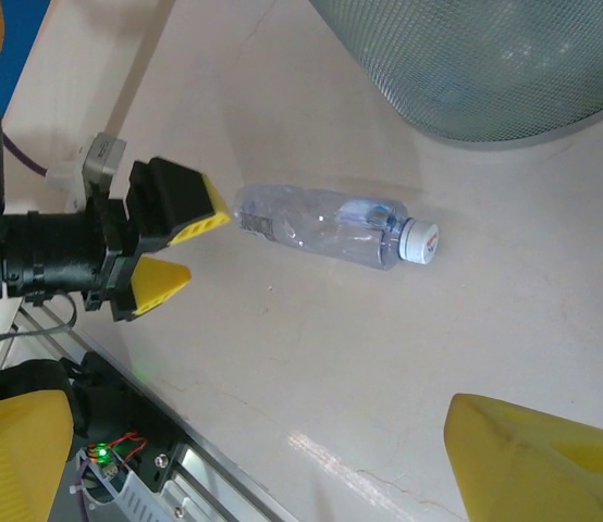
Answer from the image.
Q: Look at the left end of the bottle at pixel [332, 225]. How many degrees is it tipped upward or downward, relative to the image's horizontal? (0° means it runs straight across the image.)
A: upward by 13°
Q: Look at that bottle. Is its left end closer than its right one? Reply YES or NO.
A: NO
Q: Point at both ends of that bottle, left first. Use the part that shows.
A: [234, 203] and [436, 248]
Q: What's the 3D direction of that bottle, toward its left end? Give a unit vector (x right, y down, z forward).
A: (-0.88, -0.25, 0.41)
